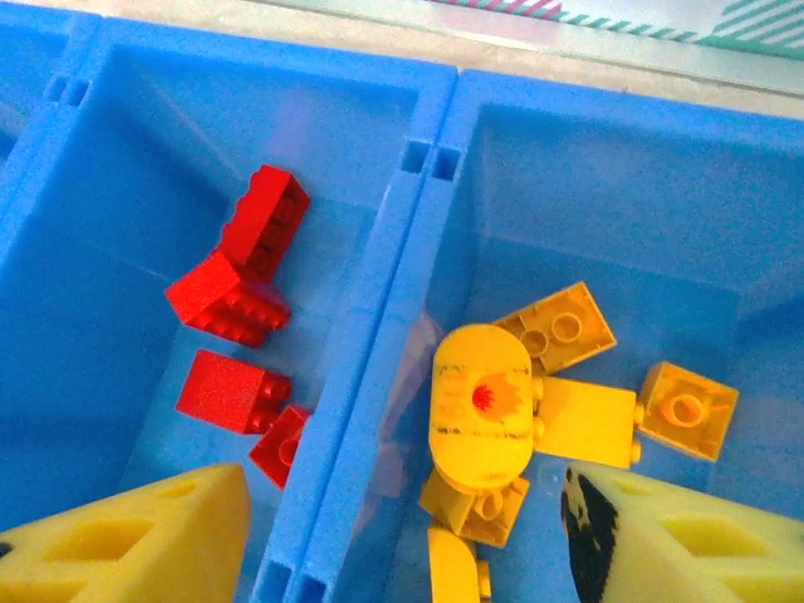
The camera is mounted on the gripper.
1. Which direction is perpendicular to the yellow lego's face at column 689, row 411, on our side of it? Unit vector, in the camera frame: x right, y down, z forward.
[-0.31, -0.12, -0.94]
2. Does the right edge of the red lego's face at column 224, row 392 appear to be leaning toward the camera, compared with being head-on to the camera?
yep
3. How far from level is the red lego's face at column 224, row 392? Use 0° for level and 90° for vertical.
2°
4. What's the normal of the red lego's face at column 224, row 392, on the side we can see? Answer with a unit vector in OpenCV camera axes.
[-0.13, -0.25, -0.96]
